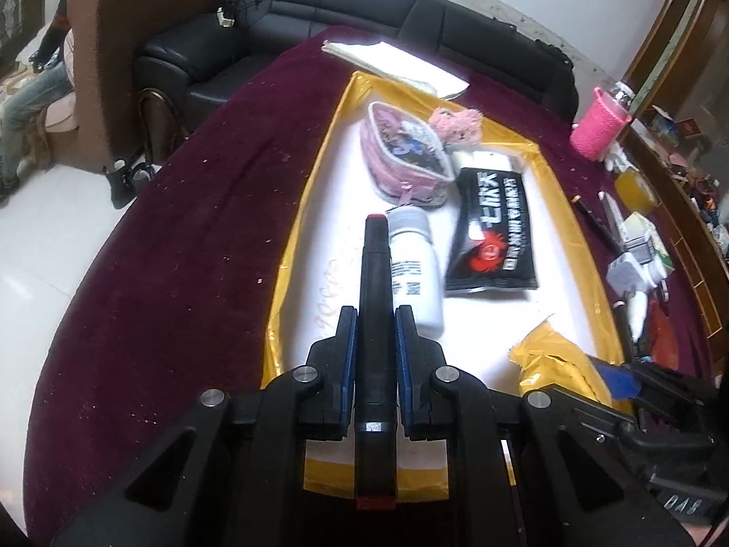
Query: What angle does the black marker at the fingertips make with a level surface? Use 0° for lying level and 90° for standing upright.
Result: 8 deg
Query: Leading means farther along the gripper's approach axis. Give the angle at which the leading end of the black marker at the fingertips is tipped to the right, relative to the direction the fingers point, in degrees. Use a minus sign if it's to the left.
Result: 1
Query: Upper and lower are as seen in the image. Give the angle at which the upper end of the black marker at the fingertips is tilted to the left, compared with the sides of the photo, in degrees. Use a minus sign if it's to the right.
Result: 0
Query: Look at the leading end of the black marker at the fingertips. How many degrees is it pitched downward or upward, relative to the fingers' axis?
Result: 28 deg up
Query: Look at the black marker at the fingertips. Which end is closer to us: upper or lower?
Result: lower
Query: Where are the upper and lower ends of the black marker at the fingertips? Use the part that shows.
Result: [377, 214] and [375, 509]
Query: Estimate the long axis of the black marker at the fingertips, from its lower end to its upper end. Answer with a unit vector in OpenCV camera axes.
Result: x=0.03, y=-0.76, z=0.64
